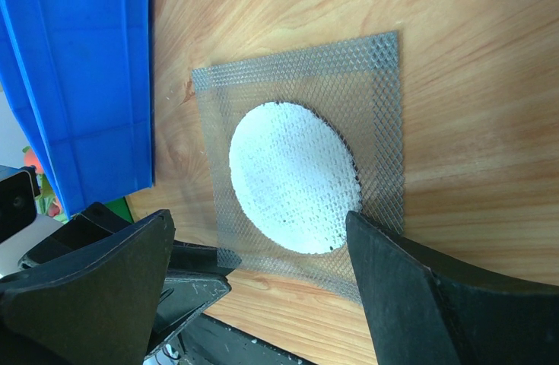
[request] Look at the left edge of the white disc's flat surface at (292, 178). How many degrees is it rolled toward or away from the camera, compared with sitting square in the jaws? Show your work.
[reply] Normal (right, down, forward): (-0.70, 0.33, -0.63)
Line between the fingertips: (1.00, -0.01, 0.03)
Result: 46 degrees away
